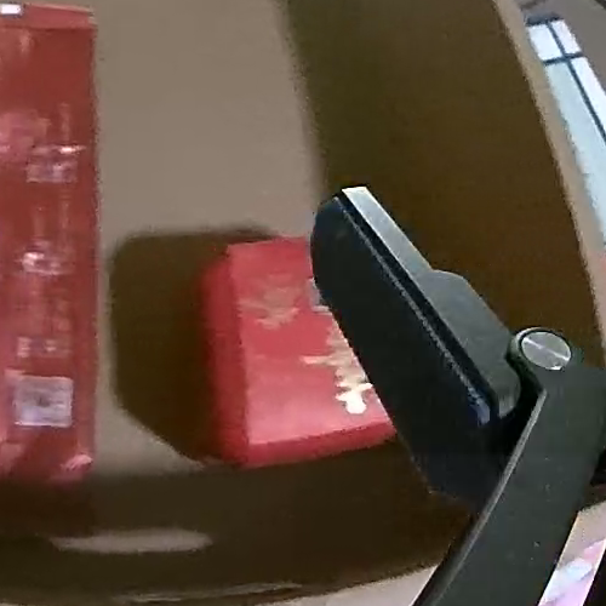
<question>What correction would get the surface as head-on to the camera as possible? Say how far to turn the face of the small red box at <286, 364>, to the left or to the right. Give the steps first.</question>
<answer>Normal (right, down, forward): x=0.27, y=-0.28, z=-0.92
Result: Turn it 15 degrees to the left.</answer>
